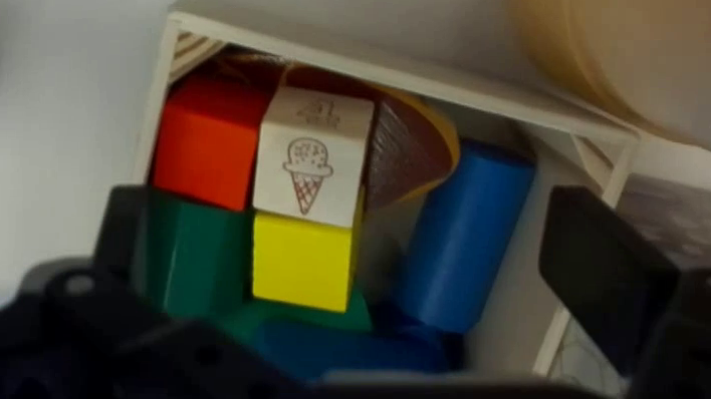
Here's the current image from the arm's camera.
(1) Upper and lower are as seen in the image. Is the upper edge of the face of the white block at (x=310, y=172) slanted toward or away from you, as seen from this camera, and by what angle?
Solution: 22° toward
